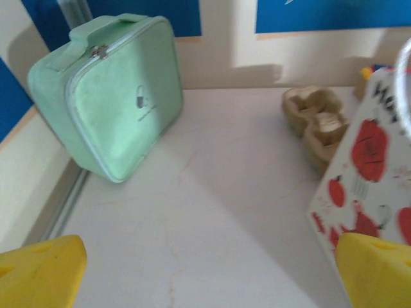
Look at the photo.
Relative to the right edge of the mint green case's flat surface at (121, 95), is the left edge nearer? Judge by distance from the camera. Yep.
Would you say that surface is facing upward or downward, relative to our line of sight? Down.
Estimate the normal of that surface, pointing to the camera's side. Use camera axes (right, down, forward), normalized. x=0.89, y=0.30, z=-0.34
